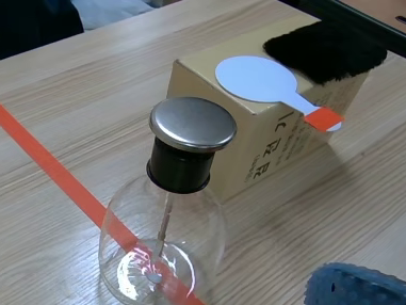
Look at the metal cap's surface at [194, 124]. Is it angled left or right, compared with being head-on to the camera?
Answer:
right
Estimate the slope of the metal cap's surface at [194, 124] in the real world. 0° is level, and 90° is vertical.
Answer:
2°
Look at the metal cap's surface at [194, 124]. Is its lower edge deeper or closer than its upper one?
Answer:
closer
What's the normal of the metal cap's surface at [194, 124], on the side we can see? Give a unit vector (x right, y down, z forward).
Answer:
x=0.22, y=-0.76, z=-0.61
